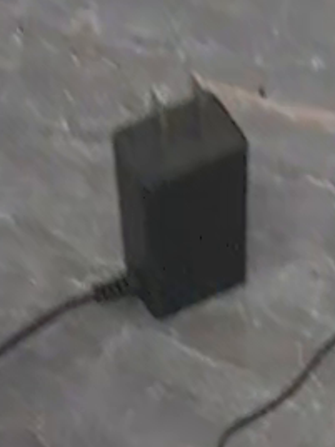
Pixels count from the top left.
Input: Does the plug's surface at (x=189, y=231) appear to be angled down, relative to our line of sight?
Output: yep
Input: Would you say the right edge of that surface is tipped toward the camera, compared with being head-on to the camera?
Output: nope
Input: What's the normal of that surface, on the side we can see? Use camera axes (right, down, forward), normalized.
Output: x=0.41, y=0.58, z=-0.71
